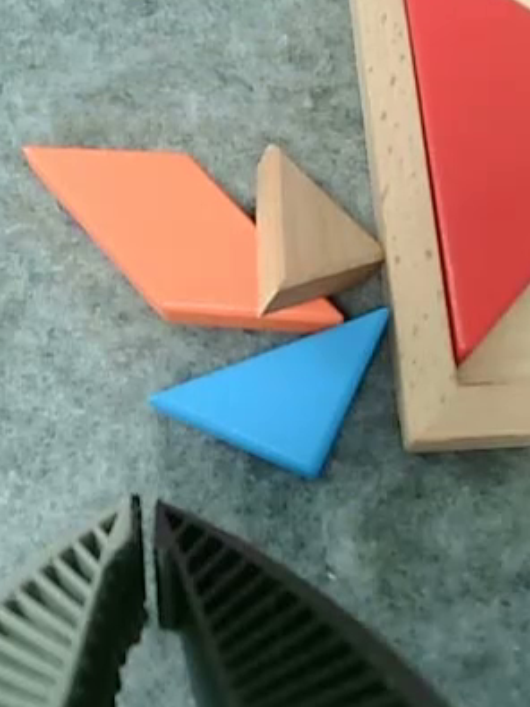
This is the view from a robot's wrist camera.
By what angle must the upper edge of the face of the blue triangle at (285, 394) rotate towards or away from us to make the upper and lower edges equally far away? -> Turn it towards us by 16°.
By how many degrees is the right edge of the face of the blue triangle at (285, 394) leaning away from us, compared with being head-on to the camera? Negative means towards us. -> 1
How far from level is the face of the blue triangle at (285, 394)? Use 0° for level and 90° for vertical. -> 3°.
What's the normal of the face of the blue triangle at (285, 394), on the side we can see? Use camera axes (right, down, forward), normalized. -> (0.00, -0.33, -0.94)
